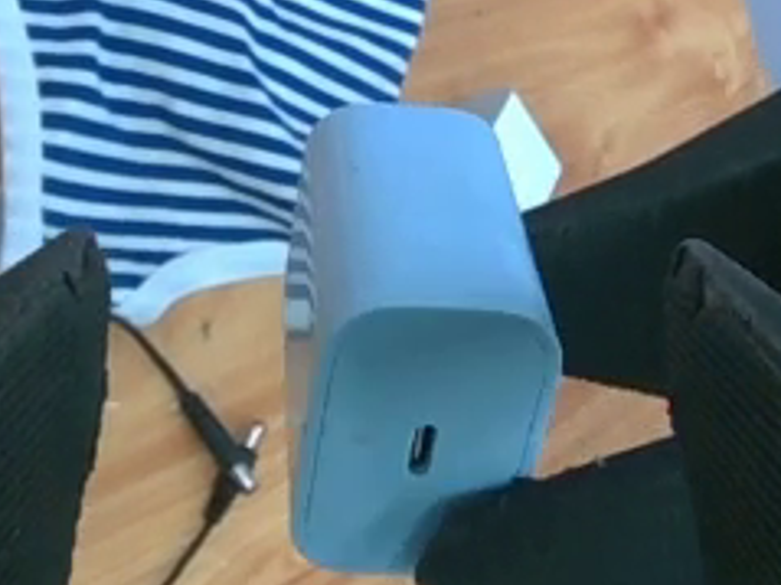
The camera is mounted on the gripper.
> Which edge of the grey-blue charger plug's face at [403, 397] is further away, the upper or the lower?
The lower edge.
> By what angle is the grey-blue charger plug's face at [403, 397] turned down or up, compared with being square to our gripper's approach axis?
21 deg up.
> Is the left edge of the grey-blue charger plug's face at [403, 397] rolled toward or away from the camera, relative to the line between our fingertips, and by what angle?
7 deg toward the camera.
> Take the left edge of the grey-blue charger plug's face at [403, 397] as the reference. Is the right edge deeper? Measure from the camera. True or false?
True.
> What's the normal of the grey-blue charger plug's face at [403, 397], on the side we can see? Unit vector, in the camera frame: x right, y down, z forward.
[0.12, 0.61, -0.78]
